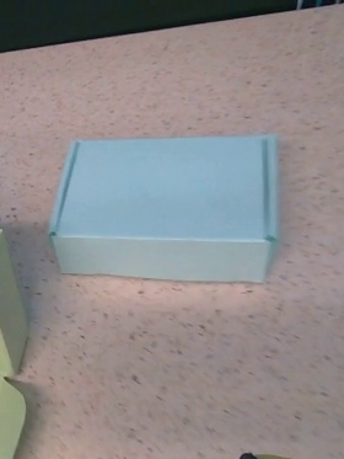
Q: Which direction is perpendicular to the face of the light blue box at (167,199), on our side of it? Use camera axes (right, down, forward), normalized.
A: (-0.02, -0.64, -0.77)
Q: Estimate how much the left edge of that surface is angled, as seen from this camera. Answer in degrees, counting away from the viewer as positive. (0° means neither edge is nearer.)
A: 3
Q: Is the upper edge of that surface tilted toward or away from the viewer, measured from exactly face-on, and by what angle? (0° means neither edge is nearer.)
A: Away by 43 degrees
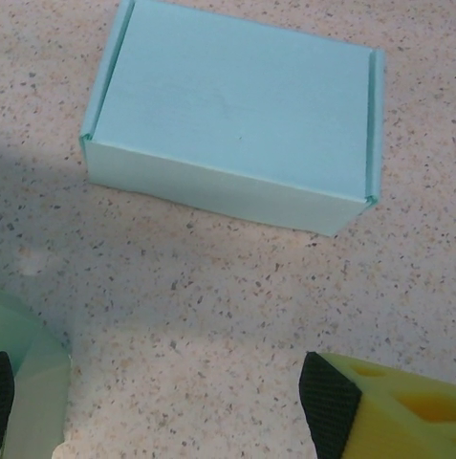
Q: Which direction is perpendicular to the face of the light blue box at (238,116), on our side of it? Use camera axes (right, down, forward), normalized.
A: (0.25, -0.31, -0.92)
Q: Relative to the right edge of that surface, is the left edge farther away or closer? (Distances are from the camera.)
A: Closer
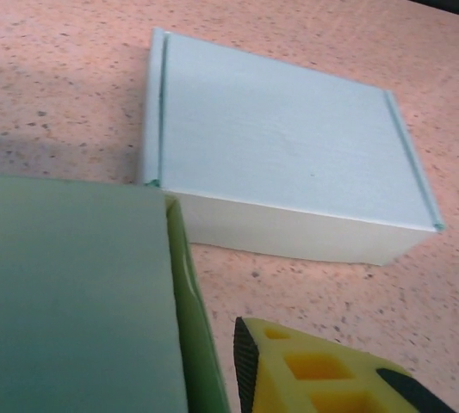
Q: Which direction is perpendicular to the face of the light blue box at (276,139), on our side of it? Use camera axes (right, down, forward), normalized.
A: (0.38, -0.46, -0.80)
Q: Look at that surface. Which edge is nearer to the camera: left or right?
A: Left
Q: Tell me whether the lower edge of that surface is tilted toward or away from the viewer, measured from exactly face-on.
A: Toward
